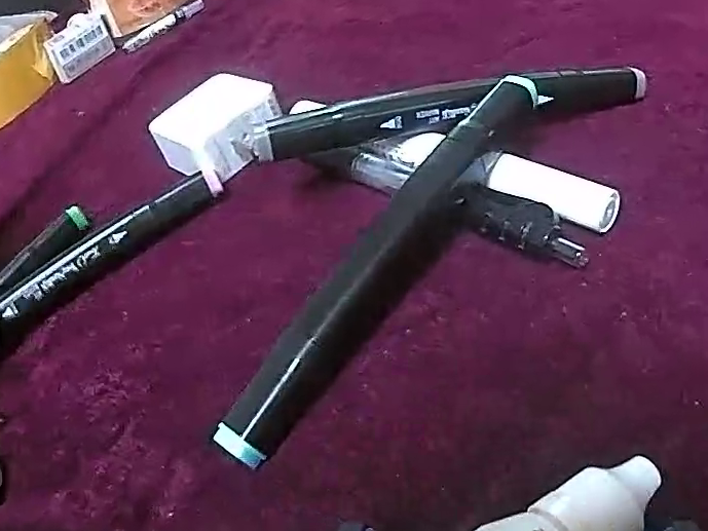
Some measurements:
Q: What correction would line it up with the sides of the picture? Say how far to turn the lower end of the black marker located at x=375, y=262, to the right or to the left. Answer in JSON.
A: {"turn": "right", "degrees": 36}
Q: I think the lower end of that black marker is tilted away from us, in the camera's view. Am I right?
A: No
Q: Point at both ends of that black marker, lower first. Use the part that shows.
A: x=241, y=462 and x=524, y=73
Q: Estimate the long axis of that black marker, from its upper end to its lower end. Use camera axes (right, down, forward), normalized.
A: x=-0.56, y=0.77, z=-0.31
